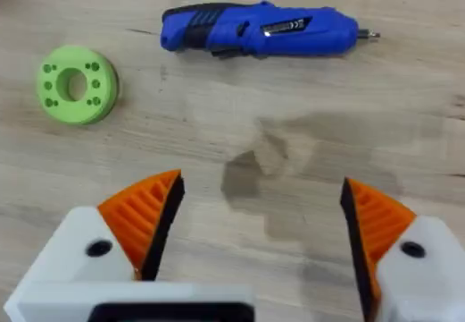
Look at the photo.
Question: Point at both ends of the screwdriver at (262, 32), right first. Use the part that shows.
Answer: (367, 36) and (159, 28)

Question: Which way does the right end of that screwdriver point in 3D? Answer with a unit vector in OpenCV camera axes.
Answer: [0.98, 0.09, -0.18]

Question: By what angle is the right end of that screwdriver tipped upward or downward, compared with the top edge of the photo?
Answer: 2 degrees down

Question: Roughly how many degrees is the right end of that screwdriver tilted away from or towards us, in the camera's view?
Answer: 7 degrees towards

